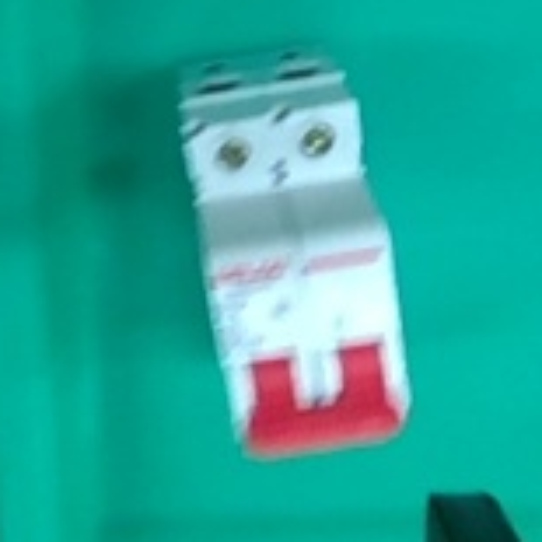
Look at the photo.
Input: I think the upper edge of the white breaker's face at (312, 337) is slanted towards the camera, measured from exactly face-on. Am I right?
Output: yes
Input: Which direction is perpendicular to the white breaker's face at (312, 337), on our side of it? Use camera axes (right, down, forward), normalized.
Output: x=0.08, y=0.37, z=-0.93
